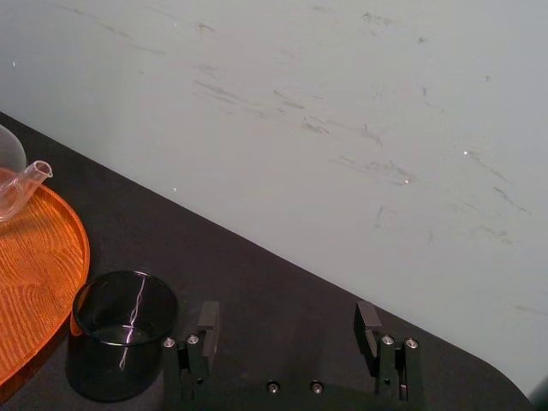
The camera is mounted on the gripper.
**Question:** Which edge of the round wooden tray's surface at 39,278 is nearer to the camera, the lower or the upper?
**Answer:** lower

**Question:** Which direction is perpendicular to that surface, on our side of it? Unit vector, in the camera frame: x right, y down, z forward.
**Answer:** x=0.33, y=-0.84, z=-0.43

